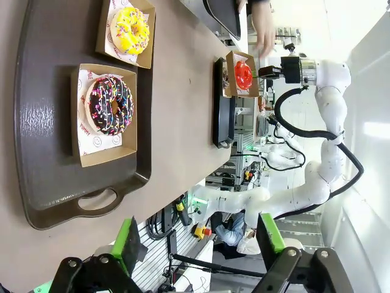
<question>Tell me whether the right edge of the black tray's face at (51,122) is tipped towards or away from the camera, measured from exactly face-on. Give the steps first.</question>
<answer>Normal (right, down, forward): [0.91, 0.08, -0.40]
Result: away from the camera</answer>
